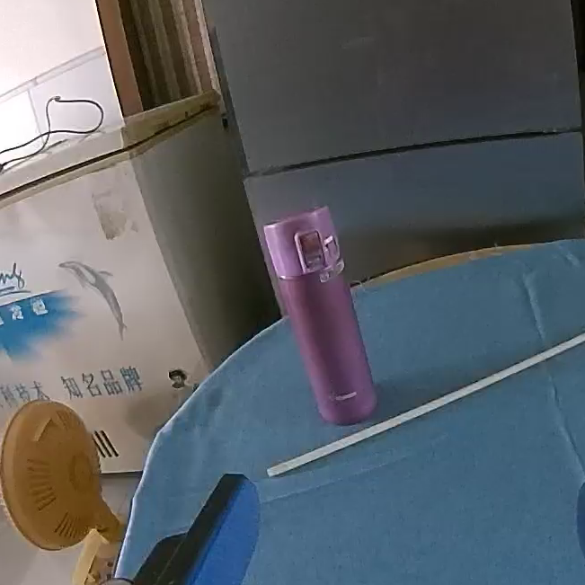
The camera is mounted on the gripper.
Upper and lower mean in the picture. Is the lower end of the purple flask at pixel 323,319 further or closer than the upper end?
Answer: Further.
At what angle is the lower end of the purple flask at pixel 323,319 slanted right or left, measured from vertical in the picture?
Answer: 17 deg right.
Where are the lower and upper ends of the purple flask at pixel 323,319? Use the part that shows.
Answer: 356,422 and 293,215
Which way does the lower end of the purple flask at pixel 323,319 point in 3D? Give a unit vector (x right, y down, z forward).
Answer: x=0.28, y=0.85, z=0.44
